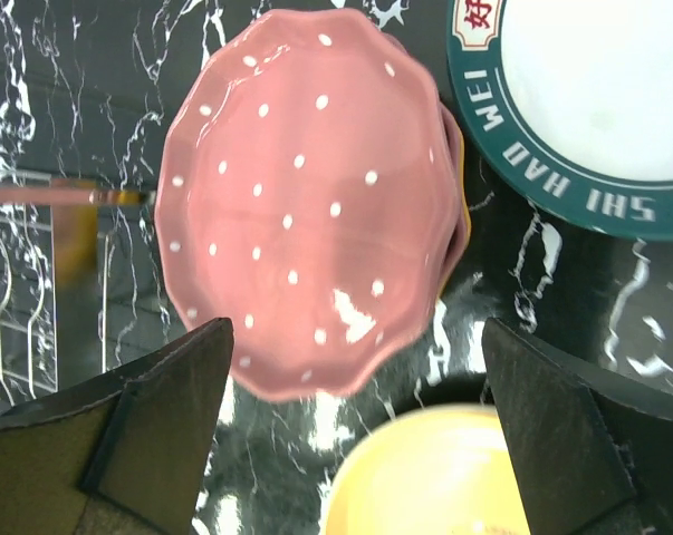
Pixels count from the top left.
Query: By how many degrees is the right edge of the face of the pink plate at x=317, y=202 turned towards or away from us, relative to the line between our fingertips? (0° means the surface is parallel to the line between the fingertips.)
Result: 32° towards
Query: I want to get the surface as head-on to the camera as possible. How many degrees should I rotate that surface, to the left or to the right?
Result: Turn it 38° right
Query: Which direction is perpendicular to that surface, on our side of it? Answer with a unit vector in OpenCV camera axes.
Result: x=-0.58, y=0.04, z=-0.81
